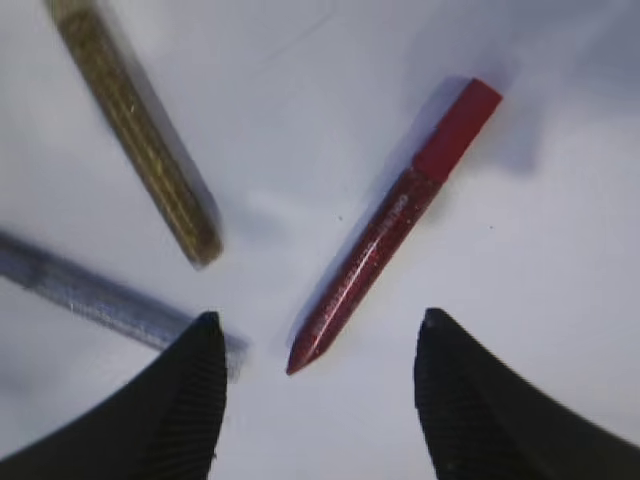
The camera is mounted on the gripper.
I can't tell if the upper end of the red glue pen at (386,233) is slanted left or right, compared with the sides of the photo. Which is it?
right

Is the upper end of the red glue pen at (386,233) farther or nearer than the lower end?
nearer

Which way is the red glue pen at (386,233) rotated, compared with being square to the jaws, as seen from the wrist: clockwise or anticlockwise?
clockwise

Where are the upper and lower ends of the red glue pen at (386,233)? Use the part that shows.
(488,86) and (288,374)

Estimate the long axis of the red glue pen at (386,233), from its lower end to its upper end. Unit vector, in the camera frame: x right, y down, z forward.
(0.48, -0.76, -0.44)

